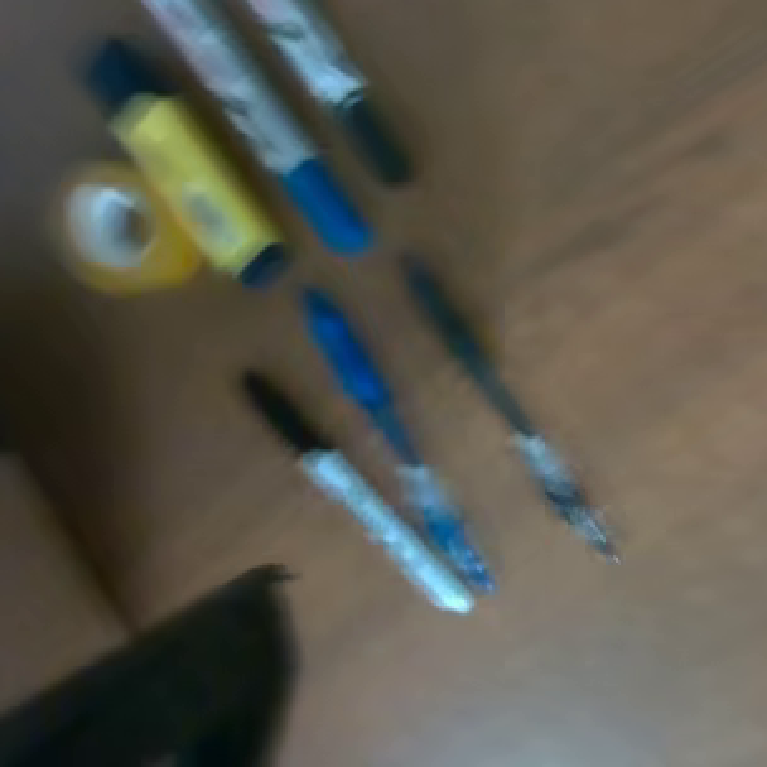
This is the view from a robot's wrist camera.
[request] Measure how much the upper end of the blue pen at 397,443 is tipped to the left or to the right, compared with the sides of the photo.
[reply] 30° left
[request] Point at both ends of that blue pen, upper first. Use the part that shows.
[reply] 310,289 and 484,595
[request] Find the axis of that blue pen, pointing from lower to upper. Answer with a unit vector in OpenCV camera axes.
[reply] (-0.48, -0.87, 0.05)
